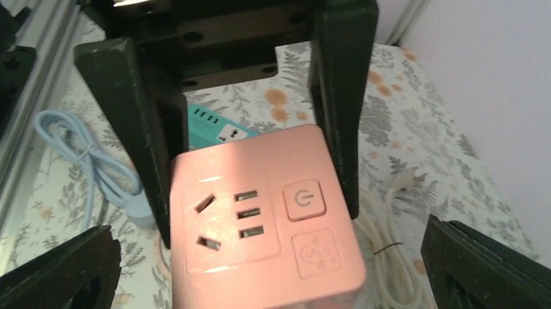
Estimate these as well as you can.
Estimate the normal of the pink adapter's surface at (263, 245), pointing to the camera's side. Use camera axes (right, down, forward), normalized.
x=-0.13, y=-0.46, z=-0.88
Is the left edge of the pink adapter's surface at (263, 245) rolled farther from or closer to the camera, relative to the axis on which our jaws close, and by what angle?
Farther by 6°
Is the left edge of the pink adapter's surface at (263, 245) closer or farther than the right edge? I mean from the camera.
Farther
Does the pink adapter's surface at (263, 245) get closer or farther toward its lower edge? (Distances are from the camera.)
Closer
